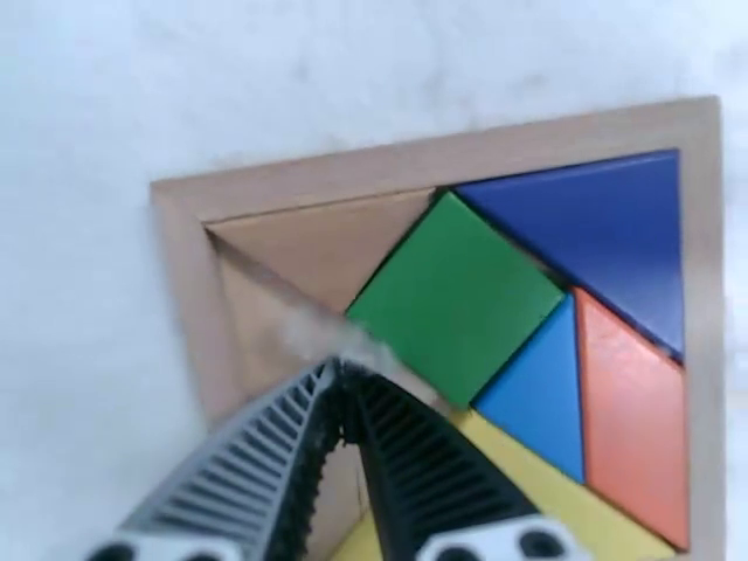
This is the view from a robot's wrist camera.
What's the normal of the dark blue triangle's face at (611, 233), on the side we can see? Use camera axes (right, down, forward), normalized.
x=0.06, y=0.26, z=-0.96
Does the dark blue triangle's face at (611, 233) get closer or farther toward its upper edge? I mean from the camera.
Closer
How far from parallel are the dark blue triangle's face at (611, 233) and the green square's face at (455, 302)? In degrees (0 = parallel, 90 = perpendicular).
2°
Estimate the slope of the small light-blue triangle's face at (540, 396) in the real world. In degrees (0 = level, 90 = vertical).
3°
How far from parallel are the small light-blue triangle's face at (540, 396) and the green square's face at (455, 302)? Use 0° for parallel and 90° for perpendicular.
2°
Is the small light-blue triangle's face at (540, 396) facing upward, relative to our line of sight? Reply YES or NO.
NO
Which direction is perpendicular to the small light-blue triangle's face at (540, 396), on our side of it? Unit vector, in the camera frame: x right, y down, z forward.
x=0.05, y=0.27, z=-0.96
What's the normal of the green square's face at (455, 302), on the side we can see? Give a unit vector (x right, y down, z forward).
x=0.02, y=0.28, z=-0.96
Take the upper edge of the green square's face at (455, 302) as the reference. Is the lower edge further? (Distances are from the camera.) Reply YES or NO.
YES
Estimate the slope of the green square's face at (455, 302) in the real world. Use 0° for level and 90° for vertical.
2°
